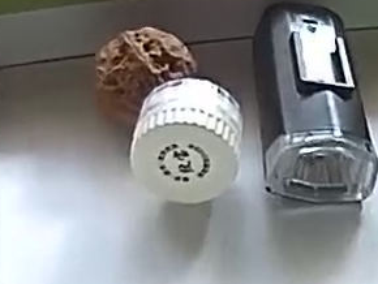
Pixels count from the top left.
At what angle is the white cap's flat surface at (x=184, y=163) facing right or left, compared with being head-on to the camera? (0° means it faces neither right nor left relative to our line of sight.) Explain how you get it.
Normal (right, down, forward): x=-0.09, y=0.60, z=-0.79
Result: Left by 7°
